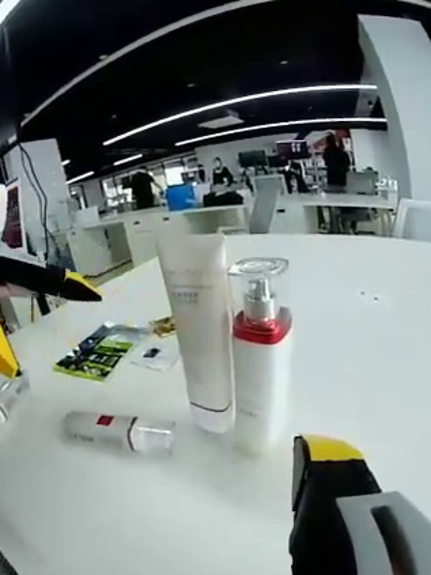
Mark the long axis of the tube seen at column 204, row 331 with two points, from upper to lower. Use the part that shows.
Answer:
column 188, row 230 and column 213, row 433
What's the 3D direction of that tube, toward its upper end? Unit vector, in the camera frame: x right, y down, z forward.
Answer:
[-0.12, -0.95, -0.29]
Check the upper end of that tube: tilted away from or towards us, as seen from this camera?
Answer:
towards
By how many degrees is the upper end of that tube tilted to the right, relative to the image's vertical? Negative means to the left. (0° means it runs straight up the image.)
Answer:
-7
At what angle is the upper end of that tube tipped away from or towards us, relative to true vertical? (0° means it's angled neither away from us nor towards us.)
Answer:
4° away
